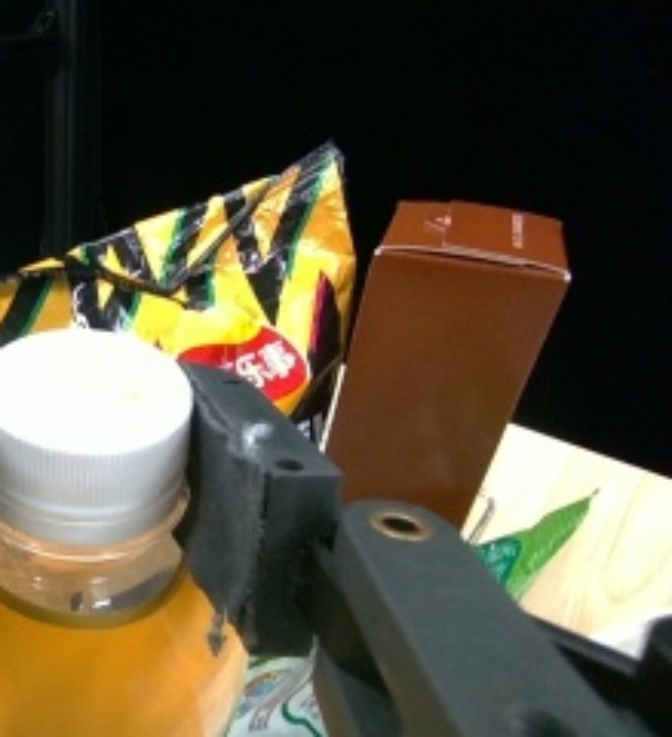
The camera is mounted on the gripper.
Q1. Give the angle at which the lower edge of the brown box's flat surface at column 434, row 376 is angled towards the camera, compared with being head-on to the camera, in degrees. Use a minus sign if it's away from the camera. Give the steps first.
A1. Normal (right, down, forward): (-0.14, 0.48, -0.86)
Result: -29

